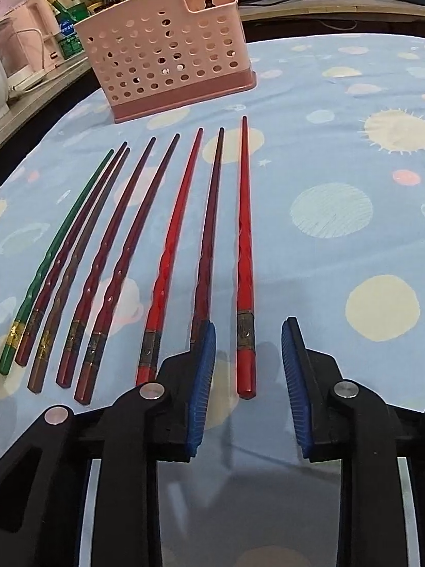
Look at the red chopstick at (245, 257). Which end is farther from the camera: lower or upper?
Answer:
upper
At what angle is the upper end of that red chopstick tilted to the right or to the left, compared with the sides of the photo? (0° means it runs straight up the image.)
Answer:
0°
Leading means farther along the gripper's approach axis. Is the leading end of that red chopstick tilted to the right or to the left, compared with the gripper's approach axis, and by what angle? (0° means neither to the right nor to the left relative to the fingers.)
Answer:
left by 1°
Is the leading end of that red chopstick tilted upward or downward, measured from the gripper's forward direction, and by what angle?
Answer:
up by 35°
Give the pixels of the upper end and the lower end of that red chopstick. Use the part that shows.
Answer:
(244, 116) and (246, 399)
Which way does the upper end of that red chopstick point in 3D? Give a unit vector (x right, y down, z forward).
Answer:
x=0.05, y=-0.83, z=0.56
